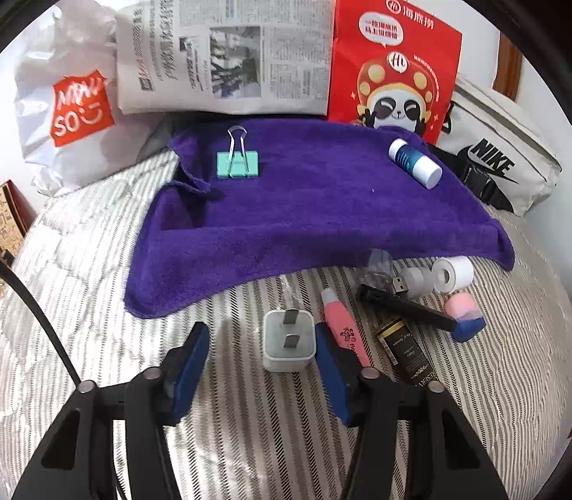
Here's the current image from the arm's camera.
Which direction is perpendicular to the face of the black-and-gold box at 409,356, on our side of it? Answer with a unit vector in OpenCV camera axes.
[0.05, -0.66, -0.75]
